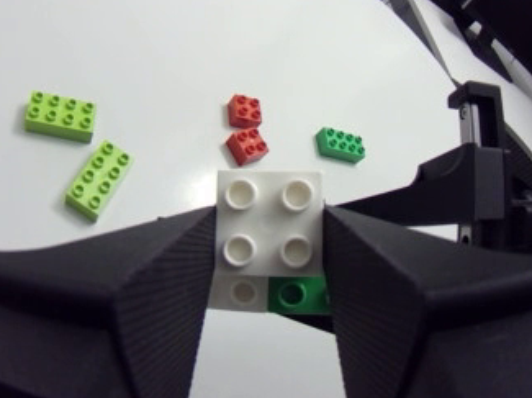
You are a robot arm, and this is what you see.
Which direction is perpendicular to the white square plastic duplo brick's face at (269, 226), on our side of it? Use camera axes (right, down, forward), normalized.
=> x=0.00, y=0.00, z=-1.00
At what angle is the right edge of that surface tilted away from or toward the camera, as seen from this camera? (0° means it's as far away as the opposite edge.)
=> 0°
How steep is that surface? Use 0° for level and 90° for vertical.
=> 39°
